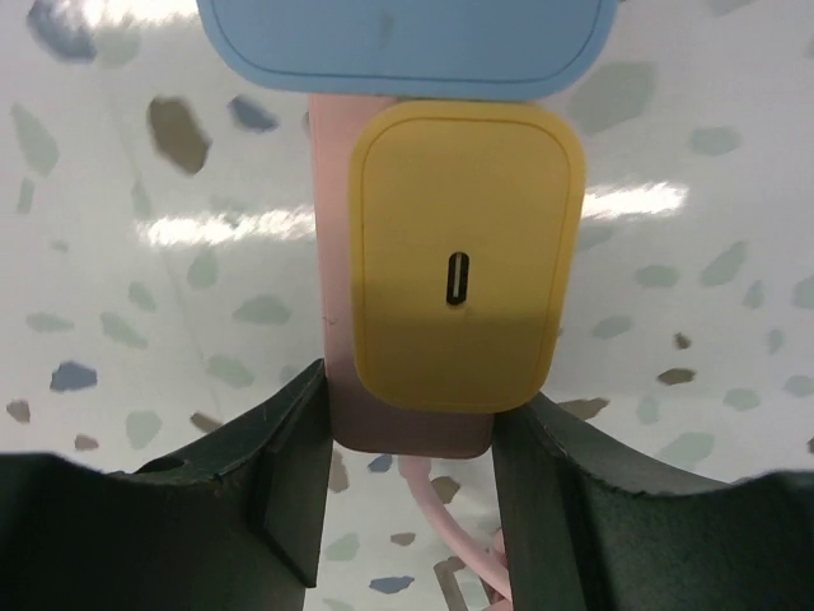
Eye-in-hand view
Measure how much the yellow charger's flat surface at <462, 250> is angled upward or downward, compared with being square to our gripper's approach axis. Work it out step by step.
Normal (right, down, forward): x=-0.09, y=0.42, z=-0.91
Fingers: x=0.01, y=-0.76, z=0.65
Result: 25° up
